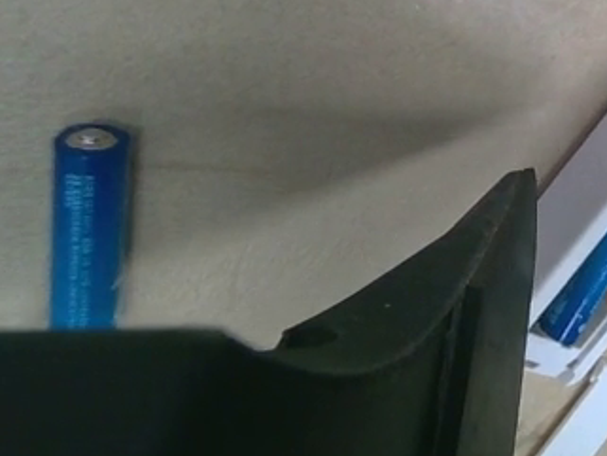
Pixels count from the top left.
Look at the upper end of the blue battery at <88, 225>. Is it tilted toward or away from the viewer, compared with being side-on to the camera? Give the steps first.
Ends: upper <92, 123>; lower <83, 331>
Axis, lower to upper (right, down, forward): (0.09, -0.80, -0.59)
Result: Toward the viewer
